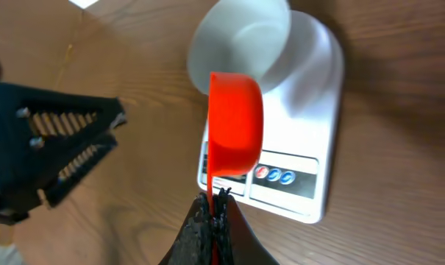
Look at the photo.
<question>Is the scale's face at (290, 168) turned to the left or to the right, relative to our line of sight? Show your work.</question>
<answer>Normal (right, down, forward): x=-0.59, y=-0.11, z=-0.80
Result: Left.</answer>
